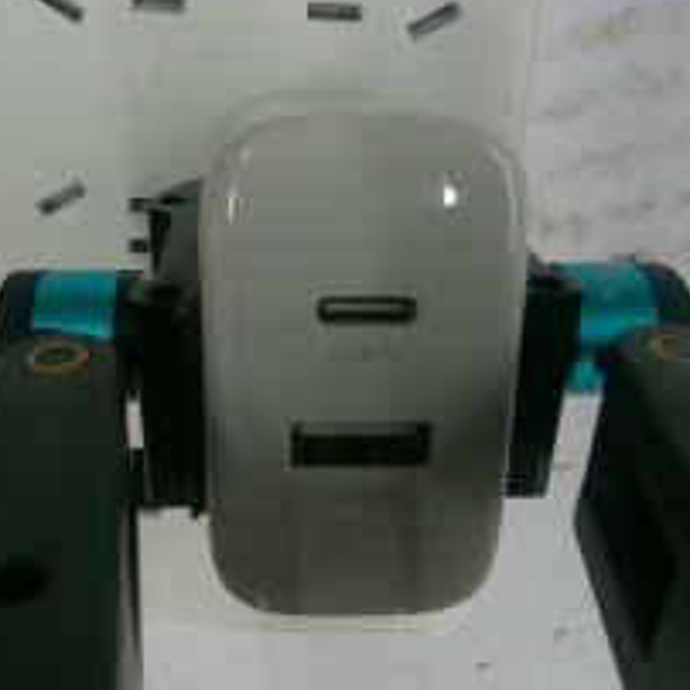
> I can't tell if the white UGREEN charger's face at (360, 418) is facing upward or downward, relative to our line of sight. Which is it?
down
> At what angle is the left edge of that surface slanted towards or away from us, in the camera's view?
6 degrees towards
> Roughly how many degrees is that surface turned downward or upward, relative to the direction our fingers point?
2 degrees down
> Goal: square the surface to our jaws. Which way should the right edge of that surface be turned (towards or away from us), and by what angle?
turn it 1 degree away from us
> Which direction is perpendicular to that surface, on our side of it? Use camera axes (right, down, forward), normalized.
[0.08, 0.43, -0.90]
